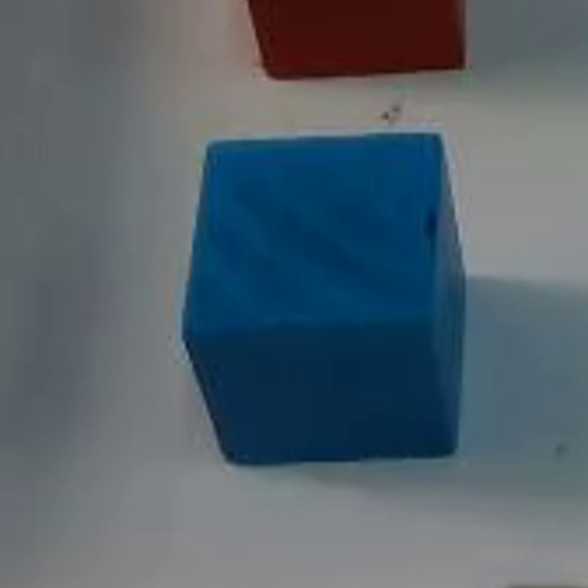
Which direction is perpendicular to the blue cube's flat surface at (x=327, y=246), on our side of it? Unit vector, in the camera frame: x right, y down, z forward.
x=-0.15, y=-0.61, z=-0.78
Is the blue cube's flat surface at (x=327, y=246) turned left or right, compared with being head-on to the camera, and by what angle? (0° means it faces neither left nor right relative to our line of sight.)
left by 10°
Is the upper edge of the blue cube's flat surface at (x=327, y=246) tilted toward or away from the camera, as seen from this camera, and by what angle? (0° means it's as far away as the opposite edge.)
away by 39°
